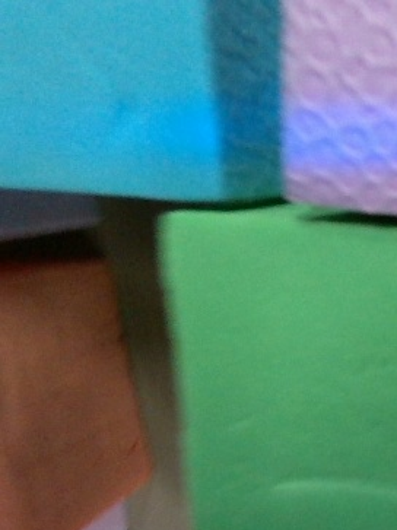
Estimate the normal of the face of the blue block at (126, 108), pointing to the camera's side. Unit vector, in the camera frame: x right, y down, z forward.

[-0.45, 0.20, -0.87]

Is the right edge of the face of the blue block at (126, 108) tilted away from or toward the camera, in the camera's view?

Toward the camera.

